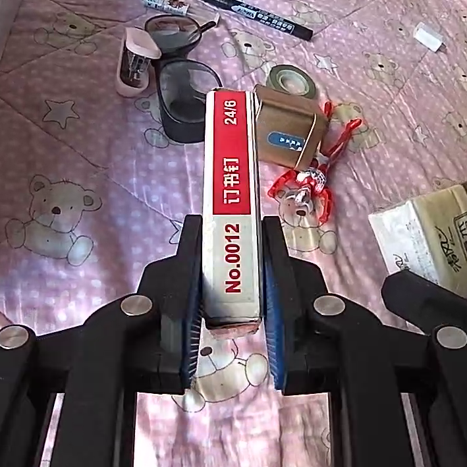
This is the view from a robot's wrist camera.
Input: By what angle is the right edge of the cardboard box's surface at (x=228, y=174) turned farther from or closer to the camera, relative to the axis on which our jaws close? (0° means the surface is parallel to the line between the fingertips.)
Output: Farther by 1 degree
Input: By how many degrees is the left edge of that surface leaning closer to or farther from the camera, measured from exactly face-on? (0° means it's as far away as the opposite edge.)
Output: Closer by 1 degree
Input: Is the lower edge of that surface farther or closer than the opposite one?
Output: Closer
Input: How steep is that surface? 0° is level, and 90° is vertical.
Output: 17 degrees
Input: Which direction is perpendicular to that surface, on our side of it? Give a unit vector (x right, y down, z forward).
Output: (0.03, -0.32, -0.95)
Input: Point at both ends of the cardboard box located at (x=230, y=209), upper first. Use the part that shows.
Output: (x=229, y=89) and (x=231, y=328)
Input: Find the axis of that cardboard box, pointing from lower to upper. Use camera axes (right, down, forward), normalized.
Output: (-0.01, -0.96, 0.30)
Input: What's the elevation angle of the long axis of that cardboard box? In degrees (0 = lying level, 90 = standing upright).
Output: 7 degrees
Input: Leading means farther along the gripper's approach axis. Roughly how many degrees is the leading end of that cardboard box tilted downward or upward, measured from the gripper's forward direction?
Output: Up by 42 degrees
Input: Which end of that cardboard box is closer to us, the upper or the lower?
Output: Lower
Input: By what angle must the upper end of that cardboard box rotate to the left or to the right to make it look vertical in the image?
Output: 0 degrees
